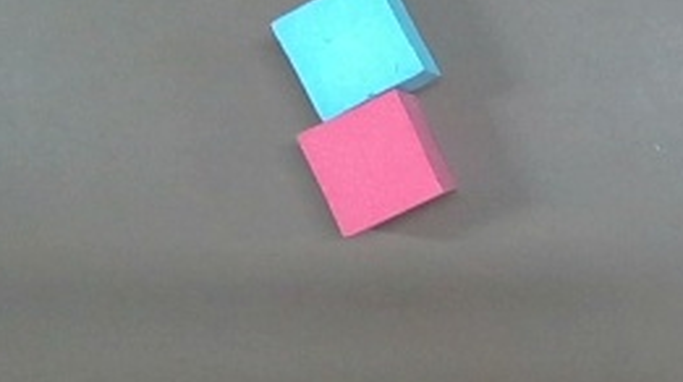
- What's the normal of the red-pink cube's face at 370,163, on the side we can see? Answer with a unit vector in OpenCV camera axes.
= [-0.27, 0.05, -0.96]
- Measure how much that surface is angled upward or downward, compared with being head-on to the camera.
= 2 degrees downward.
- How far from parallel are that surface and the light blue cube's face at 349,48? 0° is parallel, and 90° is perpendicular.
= 0 degrees.
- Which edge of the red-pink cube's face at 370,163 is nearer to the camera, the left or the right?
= The right edge.
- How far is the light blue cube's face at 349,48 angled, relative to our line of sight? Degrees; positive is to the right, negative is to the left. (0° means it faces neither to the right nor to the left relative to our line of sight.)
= -15
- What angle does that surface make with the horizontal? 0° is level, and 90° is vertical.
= 0 degrees.
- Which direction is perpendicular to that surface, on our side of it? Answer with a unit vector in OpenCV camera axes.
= [-0.26, 0.05, -0.96]
